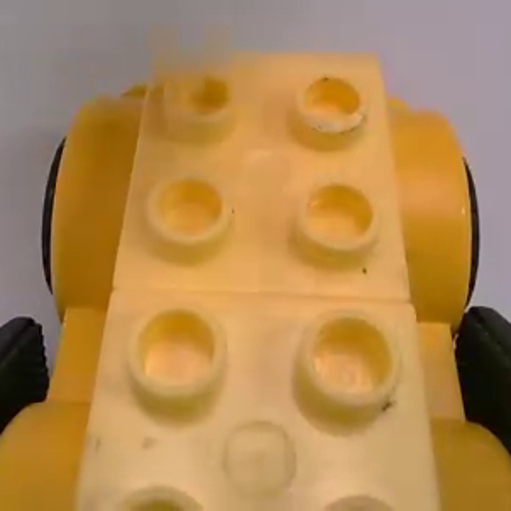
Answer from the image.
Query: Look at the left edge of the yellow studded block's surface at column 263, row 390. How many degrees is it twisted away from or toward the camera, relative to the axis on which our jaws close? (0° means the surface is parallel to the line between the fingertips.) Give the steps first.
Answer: Normal (right, down, forward): x=0.01, y=-0.46, z=-0.89
Line between the fingertips: x=1.00, y=-0.01, z=0.01
Result: 0°
